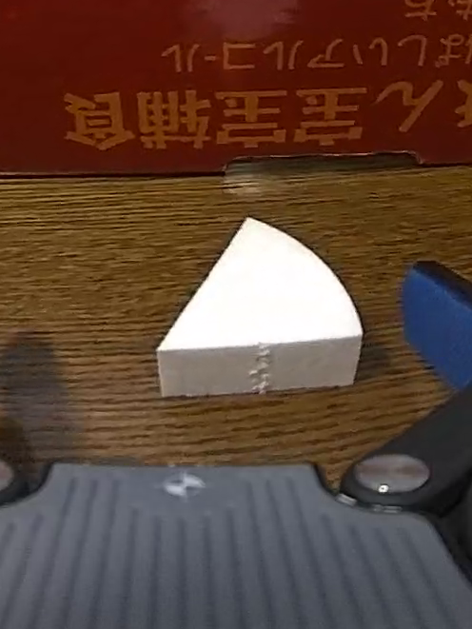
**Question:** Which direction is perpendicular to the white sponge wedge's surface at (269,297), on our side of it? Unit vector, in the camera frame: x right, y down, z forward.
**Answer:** (-0.02, -0.60, -0.80)

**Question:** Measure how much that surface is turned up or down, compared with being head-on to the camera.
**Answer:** Up by 38 degrees.

